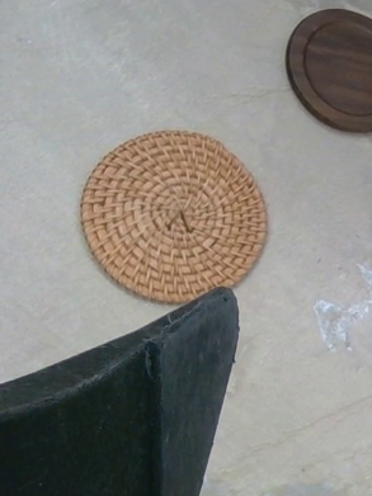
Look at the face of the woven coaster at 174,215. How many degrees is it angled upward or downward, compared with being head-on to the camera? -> 13 degrees up
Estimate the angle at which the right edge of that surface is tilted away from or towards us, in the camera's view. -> 4 degrees away
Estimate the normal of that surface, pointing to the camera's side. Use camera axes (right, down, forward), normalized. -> [0.09, -0.17, -0.98]
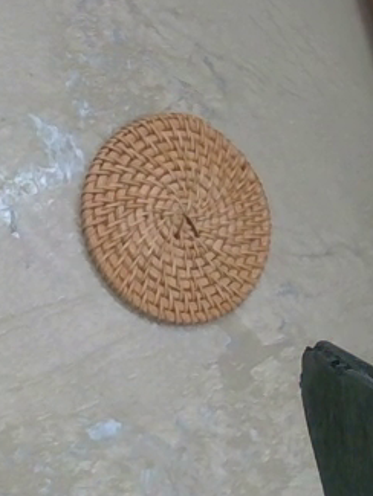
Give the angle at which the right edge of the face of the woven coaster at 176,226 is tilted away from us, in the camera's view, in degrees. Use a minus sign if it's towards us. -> 28
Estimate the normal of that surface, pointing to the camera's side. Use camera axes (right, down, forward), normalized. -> [0.48, -0.13, -0.87]
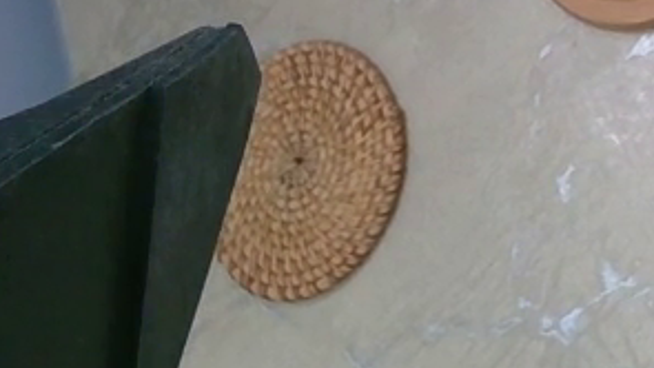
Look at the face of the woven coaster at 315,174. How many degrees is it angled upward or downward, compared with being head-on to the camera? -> 8 degrees up
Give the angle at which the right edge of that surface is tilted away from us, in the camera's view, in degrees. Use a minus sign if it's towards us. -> -41
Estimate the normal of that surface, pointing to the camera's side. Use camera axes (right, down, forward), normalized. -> [-0.64, -0.10, -0.76]
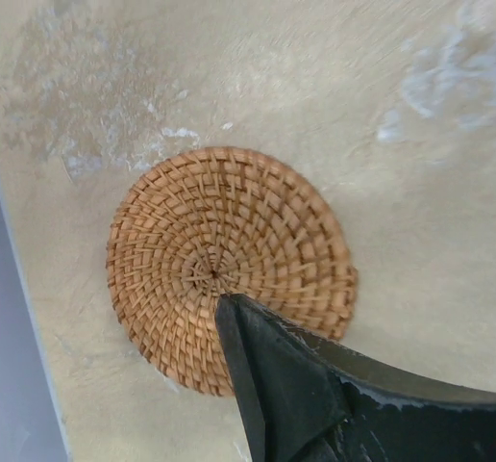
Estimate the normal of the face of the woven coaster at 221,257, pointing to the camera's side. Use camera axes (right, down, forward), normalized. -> [-0.24, 0.10, -0.97]
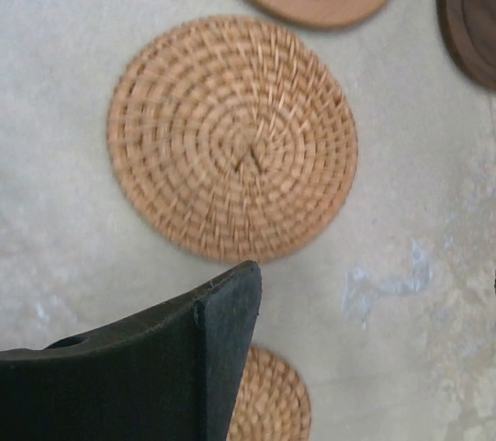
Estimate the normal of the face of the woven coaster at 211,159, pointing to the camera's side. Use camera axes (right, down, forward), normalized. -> [0.15, 0.24, -0.96]
